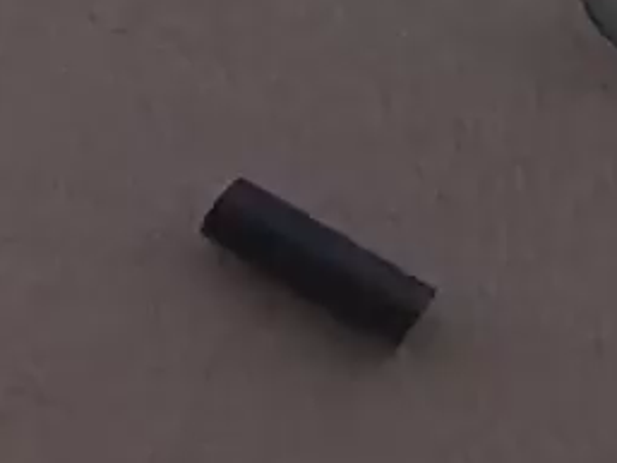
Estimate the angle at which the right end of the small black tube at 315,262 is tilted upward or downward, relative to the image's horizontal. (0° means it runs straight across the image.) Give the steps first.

Ends: right 417,322; left 215,200
Result: Down by 31°.

